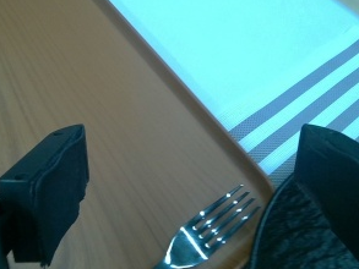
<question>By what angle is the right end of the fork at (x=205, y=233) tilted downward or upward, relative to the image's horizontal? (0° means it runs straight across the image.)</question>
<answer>Up by 34°.</answer>
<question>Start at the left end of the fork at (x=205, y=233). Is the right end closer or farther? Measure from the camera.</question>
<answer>Farther.</answer>
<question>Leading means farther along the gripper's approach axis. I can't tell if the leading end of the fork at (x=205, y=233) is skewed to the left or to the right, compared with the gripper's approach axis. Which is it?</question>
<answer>Right.</answer>
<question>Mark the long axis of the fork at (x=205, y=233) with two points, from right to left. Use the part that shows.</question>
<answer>(x=254, y=200) and (x=154, y=267)</answer>
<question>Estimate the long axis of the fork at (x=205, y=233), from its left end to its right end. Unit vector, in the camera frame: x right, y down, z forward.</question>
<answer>[0.84, -0.43, 0.33]</answer>
